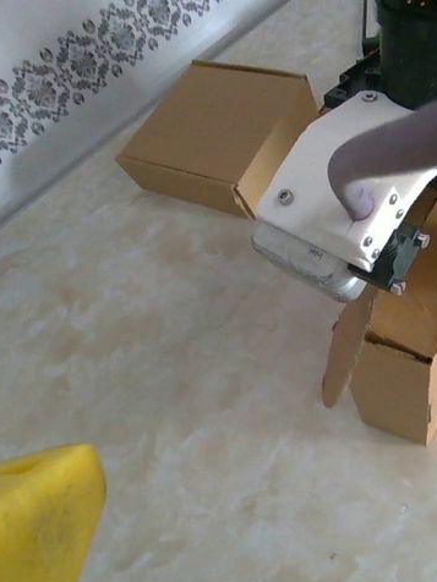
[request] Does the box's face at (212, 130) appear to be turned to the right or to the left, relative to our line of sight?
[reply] left
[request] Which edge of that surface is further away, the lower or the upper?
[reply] upper
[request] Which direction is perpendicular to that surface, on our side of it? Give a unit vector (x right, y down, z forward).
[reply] (-0.40, -0.47, -0.79)
